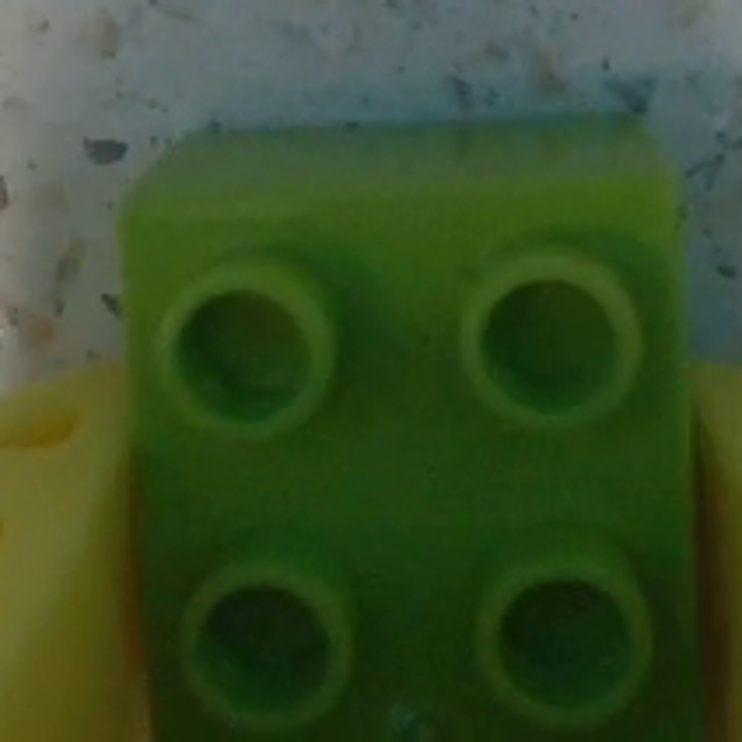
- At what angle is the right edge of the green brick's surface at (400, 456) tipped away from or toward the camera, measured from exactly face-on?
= Toward by 2 degrees
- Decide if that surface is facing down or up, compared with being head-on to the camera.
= Down
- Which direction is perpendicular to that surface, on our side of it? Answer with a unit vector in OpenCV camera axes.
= (-0.05, 0.32, -0.95)
